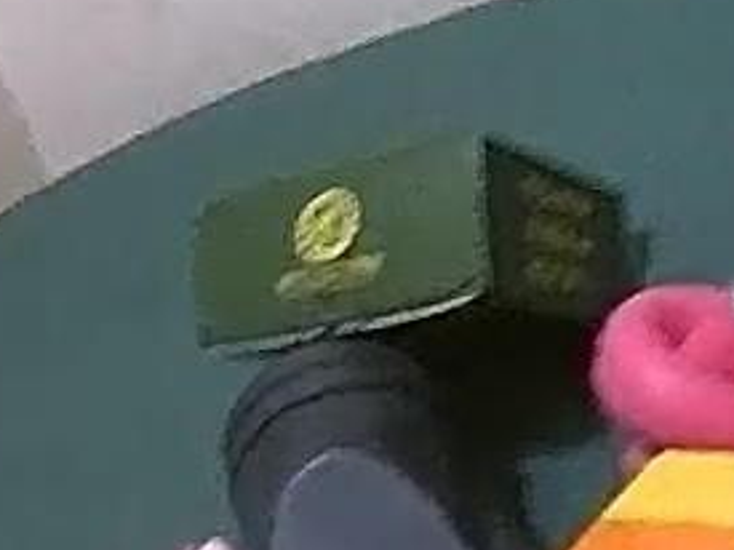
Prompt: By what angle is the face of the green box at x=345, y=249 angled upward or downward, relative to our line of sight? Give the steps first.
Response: Normal (right, down, forward): [-0.54, -0.15, -0.83]
Result: 11° upward.

